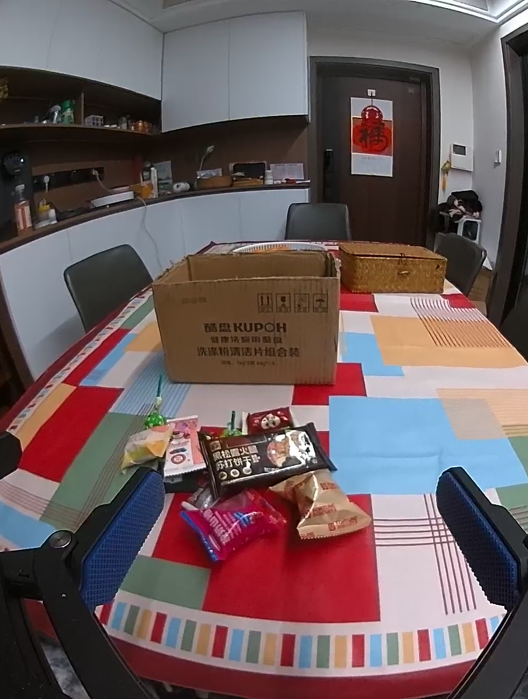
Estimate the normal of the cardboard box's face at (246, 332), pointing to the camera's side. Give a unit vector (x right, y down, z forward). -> x=-0.13, y=0.51, z=-0.85
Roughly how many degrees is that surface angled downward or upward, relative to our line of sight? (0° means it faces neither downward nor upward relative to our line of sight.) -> 28 deg down
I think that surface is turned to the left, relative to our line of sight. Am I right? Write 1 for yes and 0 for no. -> 1
